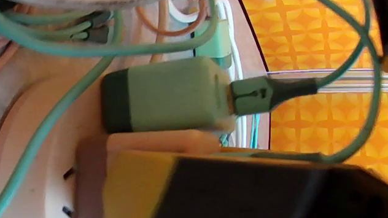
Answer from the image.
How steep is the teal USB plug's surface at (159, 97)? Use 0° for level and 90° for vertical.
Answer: 88°
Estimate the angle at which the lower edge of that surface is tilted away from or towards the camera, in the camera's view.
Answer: Towards by 8°
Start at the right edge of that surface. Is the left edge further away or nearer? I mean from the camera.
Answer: Further away
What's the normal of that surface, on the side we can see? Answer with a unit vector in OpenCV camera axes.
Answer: [-0.30, -0.10, -0.95]
